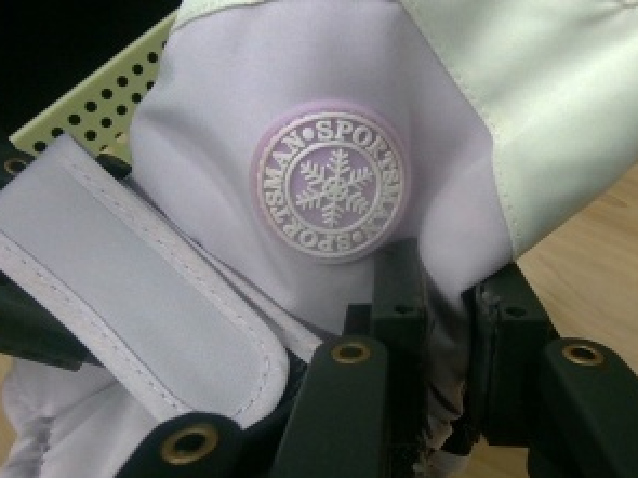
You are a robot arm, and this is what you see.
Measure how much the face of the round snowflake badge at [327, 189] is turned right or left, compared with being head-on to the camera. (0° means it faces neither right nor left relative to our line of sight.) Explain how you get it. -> Normal (right, down, forward): [-0.01, 0.34, -0.94]
Result: 0°.
